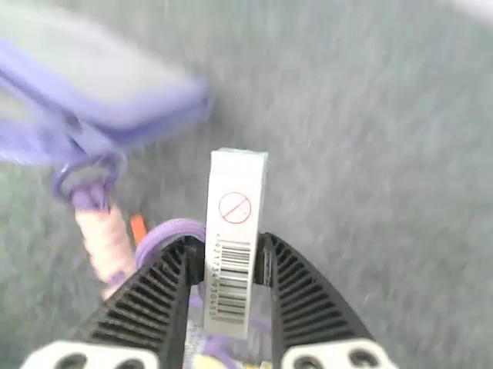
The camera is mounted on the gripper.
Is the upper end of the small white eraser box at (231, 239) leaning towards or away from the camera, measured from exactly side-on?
towards
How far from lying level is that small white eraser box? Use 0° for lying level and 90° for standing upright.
34 degrees
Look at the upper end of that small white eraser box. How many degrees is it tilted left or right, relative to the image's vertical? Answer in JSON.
{"direction": "right", "degrees": 5}
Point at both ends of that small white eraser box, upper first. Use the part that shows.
(238, 149) and (223, 338)
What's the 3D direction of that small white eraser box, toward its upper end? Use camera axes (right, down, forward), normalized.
[0.09, -0.97, -0.24]
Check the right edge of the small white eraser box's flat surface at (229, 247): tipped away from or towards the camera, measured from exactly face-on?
towards
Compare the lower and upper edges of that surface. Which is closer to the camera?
upper
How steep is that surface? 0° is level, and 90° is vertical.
35 degrees
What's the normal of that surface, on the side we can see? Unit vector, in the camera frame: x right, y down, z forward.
[-0.12, 0.23, -0.96]
